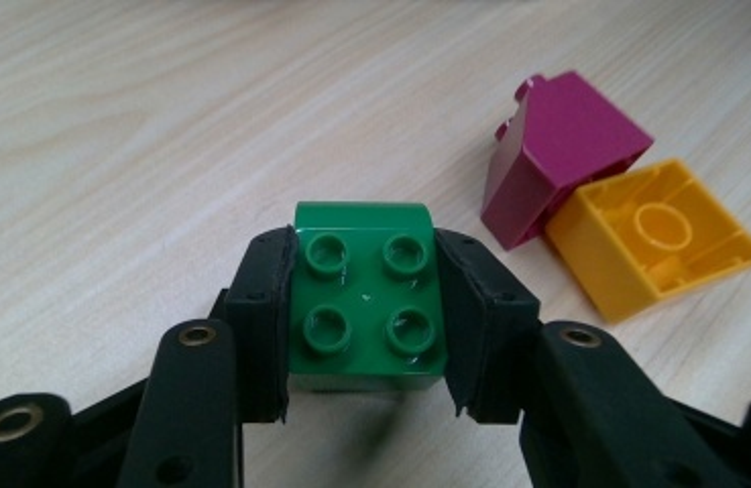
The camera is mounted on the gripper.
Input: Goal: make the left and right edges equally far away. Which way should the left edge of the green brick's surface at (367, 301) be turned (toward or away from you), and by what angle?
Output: turn it 7 deg away from me
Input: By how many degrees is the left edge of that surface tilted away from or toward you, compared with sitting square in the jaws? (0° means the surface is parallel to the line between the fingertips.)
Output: 1 deg toward
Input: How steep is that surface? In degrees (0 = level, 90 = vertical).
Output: 1 deg
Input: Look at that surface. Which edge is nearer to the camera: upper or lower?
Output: lower
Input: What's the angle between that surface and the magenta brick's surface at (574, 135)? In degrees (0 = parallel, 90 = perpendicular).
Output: 3 deg
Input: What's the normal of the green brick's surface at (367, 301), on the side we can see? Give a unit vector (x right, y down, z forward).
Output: [0.12, -0.47, -0.87]
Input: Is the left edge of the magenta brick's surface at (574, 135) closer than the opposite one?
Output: yes
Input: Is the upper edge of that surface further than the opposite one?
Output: yes
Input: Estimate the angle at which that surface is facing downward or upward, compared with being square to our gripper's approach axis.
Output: 44 deg up
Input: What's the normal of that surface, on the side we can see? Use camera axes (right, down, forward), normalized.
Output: [0.09, -0.45, -0.89]
